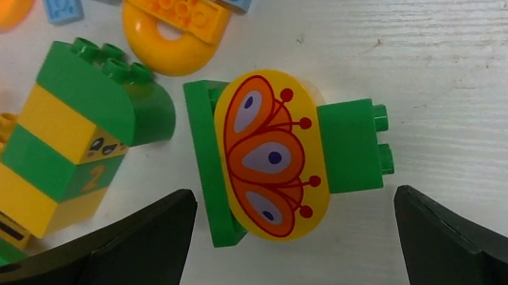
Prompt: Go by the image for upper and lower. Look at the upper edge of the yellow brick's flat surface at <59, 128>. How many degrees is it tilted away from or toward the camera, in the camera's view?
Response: 7° toward the camera

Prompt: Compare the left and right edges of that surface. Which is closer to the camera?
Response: the right edge

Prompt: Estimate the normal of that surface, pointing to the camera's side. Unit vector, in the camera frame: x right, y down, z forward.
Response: [-0.29, 0.12, -0.95]

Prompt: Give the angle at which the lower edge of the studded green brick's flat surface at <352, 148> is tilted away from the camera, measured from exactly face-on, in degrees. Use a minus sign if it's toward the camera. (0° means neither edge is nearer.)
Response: 8

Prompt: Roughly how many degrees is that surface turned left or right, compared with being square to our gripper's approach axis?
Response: 11° left

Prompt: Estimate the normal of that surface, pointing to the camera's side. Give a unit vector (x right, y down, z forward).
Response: [-0.29, 0.12, -0.95]

